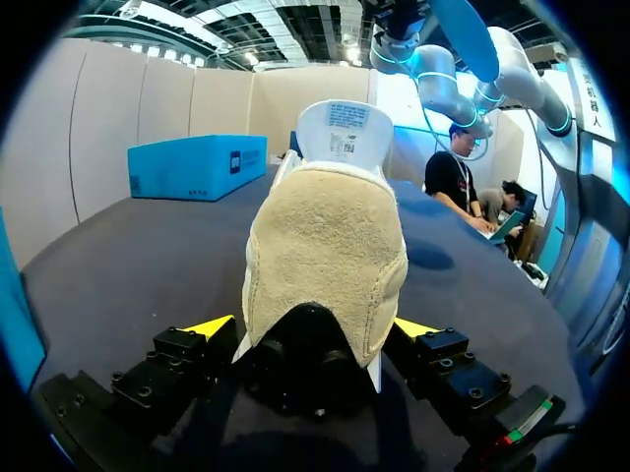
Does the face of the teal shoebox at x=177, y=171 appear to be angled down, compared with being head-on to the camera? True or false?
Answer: True.
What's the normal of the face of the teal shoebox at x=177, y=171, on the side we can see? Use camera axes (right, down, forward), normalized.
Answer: (-0.07, 0.45, -0.89)
